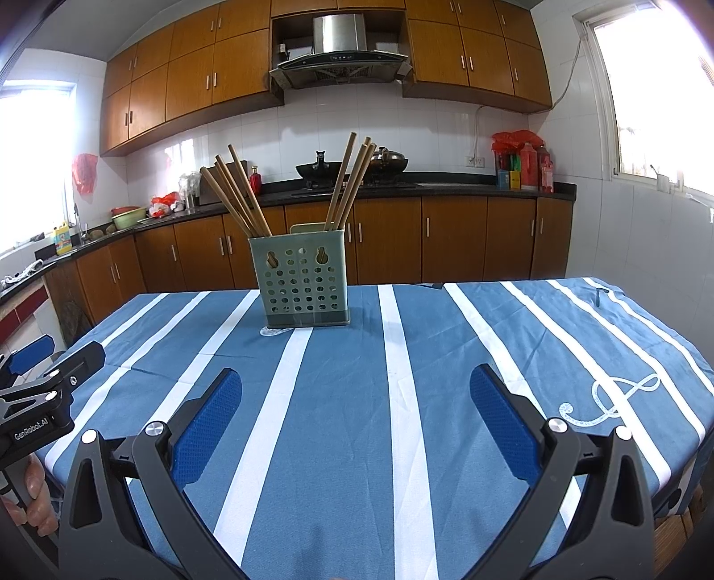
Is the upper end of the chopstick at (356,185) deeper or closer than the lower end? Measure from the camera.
Closer

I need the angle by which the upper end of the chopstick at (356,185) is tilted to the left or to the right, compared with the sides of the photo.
22° to the right

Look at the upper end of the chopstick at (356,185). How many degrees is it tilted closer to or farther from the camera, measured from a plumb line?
20° closer to the camera

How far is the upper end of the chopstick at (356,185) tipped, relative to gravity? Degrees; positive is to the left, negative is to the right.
-24

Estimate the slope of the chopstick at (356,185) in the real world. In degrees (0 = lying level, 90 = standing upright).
60°

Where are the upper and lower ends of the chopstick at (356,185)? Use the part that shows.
(373,143) and (339,229)

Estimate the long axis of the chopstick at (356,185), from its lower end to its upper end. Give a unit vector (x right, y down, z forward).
[0.34, -0.69, -0.64]

